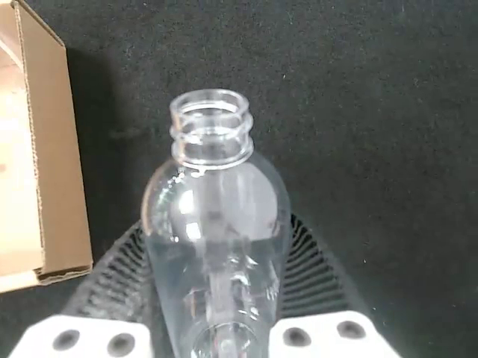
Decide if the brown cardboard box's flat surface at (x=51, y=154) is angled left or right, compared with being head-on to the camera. right
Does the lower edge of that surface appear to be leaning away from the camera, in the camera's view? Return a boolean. false
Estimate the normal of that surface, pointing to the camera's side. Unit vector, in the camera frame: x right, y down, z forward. x=0.97, y=-0.24, z=0.01
